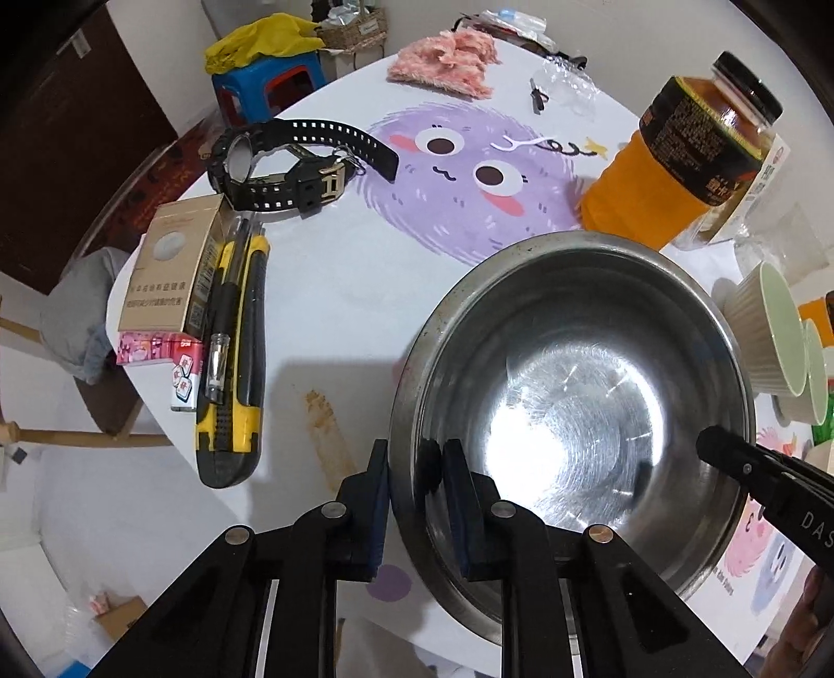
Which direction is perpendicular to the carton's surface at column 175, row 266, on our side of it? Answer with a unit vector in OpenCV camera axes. [0.07, -0.25, -0.96]
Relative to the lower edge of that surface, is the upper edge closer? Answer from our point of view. Nope
